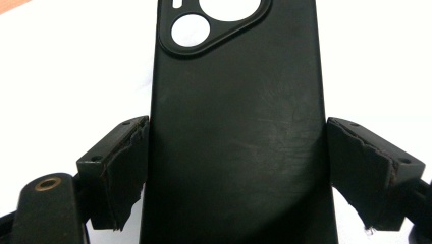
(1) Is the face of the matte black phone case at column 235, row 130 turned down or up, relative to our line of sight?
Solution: up
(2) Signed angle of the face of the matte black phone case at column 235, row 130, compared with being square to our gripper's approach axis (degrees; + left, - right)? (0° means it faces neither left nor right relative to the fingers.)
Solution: -1
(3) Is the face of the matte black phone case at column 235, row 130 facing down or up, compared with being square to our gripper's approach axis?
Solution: up
